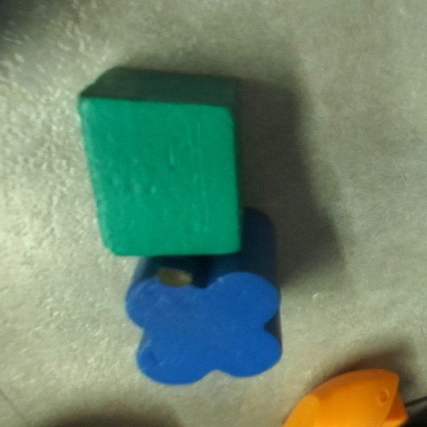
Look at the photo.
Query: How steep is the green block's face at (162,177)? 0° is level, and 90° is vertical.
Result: 2°
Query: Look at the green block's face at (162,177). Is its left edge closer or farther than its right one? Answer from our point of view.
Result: Farther
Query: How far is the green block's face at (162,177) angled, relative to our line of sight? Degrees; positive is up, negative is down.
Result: -21
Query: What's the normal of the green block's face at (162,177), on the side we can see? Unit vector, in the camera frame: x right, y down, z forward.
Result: [-0.09, 0.41, -0.91]
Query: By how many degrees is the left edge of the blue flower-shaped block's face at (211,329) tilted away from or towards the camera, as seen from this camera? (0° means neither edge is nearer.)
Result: Away by 4°
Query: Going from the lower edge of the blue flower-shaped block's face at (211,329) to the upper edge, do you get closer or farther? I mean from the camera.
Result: Closer
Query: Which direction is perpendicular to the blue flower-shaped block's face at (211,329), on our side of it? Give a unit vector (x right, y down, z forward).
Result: [-0.08, 0.42, -0.91]
